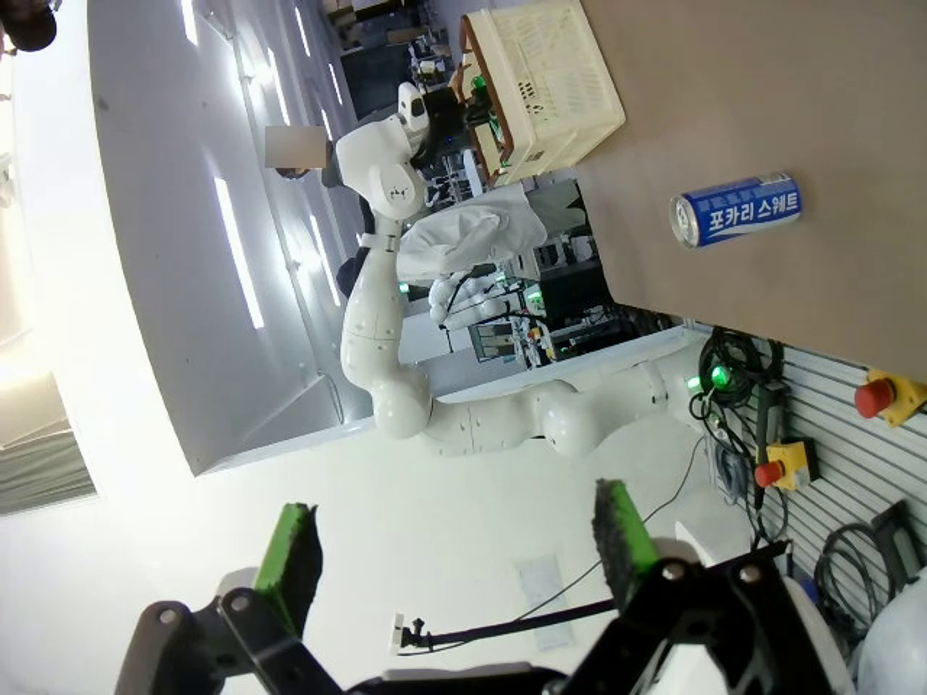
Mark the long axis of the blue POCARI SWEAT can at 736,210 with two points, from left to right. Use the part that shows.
673,228 and 800,193
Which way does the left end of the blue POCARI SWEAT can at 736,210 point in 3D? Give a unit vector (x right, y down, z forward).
[-0.95, 0.31, 0.00]
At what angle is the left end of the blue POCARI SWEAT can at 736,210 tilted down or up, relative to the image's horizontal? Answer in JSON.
{"direction": "down", "degrees": 15}
